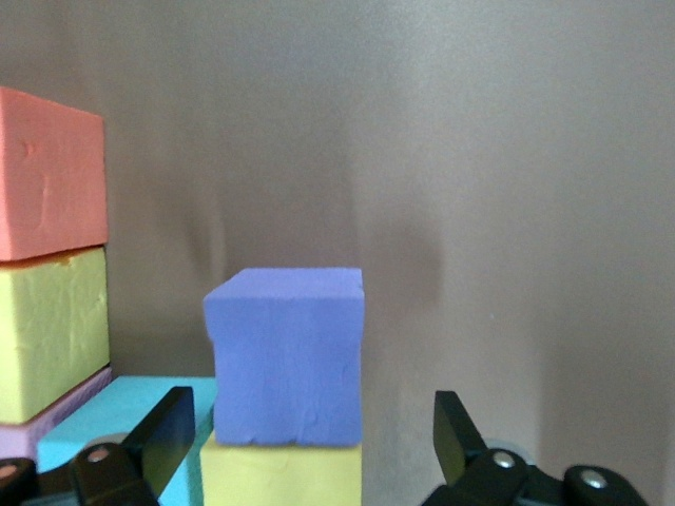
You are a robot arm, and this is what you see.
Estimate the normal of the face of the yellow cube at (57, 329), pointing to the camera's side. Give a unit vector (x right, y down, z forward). x=1.00, y=0.05, z=-0.01
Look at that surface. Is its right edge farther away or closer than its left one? Farther away.
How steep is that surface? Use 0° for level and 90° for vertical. 89 degrees.
